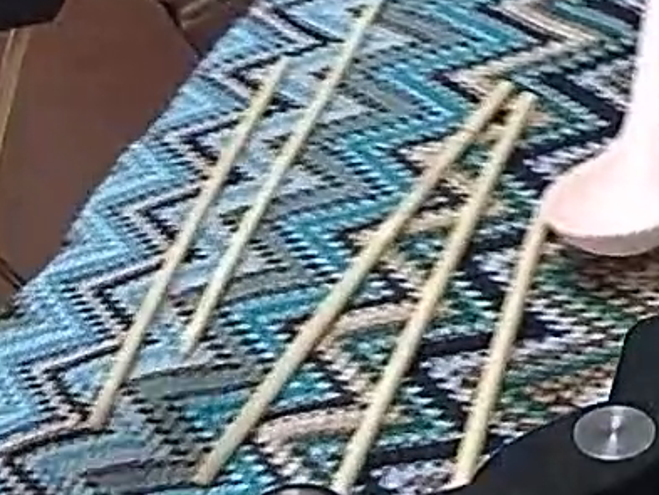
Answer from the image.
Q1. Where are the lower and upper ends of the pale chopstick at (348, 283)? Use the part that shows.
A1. (200, 485) and (505, 83)

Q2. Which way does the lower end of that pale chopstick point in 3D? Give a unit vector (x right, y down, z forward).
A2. x=-0.62, y=0.76, z=-0.16

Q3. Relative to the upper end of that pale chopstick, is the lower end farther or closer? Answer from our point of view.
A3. closer

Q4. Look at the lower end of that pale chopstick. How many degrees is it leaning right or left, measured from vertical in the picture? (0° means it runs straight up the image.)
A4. 37° left

